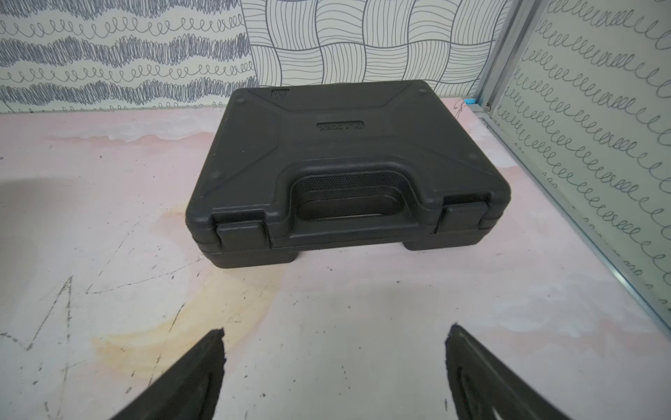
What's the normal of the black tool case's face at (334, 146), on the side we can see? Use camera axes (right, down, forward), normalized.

x=0.01, y=-0.65, z=-0.76

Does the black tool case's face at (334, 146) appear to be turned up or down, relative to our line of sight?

up

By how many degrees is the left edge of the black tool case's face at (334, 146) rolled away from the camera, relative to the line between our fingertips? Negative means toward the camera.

0

